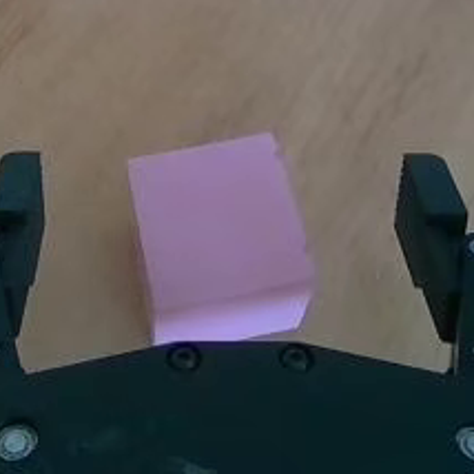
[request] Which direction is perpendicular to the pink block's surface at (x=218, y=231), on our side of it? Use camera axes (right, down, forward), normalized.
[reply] x=0.08, y=-0.39, z=-0.92
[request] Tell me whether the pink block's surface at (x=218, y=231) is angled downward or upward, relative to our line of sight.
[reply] up
